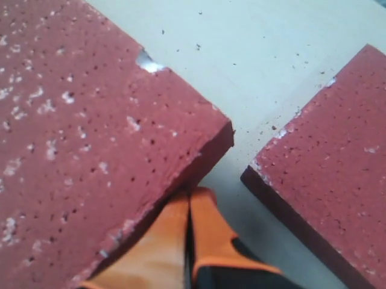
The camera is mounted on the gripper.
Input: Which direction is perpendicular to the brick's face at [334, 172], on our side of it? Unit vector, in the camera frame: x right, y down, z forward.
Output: [-0.04, -0.30, -0.95]
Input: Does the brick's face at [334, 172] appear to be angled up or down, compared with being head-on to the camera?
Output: up
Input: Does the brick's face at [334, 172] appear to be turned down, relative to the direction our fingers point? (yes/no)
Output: no
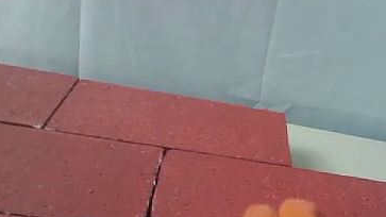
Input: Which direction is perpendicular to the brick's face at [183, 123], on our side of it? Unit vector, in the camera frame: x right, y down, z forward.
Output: [0.15, -0.87, -0.47]
